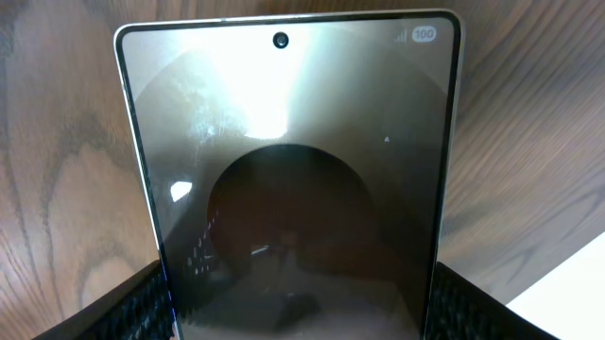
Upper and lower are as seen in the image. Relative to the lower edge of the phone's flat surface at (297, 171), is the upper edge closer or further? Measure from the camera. Closer
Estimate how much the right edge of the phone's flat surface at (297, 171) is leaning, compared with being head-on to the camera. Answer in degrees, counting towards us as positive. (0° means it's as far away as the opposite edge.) 4
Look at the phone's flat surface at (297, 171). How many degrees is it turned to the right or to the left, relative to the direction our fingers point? 2 degrees left
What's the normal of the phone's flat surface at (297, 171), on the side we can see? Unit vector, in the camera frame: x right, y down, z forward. [-0.04, 0.31, -0.95]
